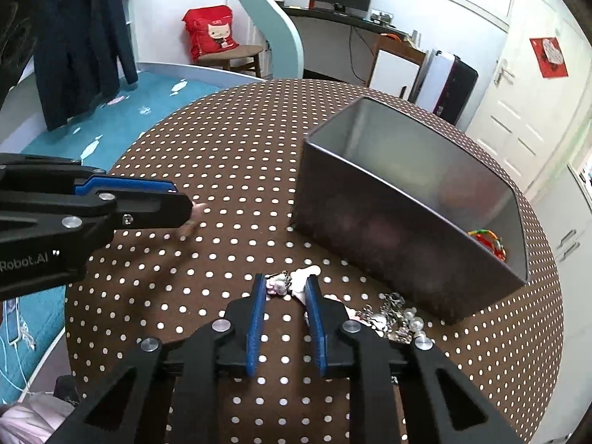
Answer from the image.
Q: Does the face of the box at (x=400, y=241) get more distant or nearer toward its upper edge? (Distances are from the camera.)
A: nearer
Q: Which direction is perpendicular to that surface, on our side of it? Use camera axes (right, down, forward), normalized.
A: (-0.54, 0.63, -0.56)
